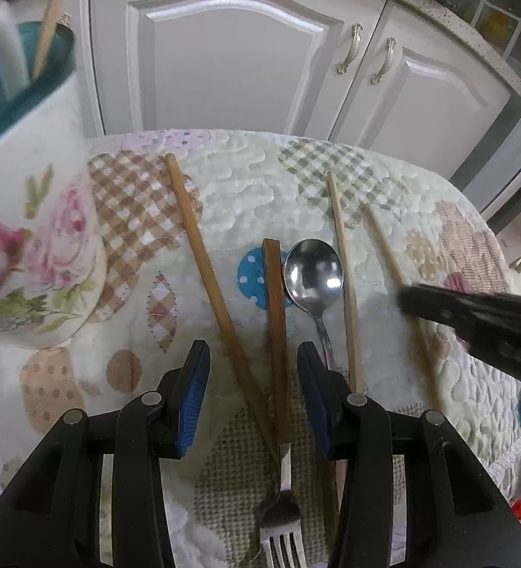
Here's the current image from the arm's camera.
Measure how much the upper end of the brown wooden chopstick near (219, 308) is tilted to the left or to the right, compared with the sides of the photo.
20° left
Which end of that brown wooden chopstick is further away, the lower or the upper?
upper
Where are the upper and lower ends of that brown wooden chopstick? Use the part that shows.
(168, 153) and (280, 459)
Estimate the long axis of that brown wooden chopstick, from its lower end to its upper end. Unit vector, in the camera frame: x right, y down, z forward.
x=-0.38, y=-0.86, z=0.36
